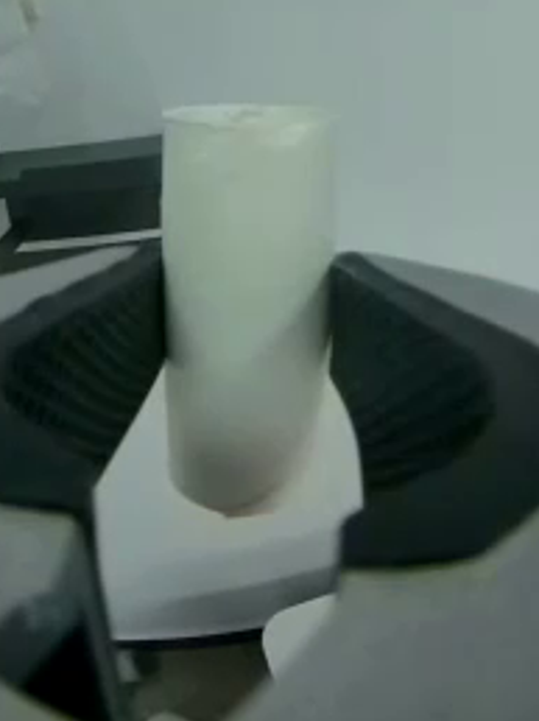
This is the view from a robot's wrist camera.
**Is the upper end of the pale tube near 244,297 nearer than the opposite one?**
Yes.

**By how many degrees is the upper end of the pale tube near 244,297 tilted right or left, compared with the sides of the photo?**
Left by 2 degrees.

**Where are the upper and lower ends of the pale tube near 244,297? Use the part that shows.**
238,106 and 250,512

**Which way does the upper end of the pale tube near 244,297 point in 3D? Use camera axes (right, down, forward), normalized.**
[0.00, -0.70, -0.72]

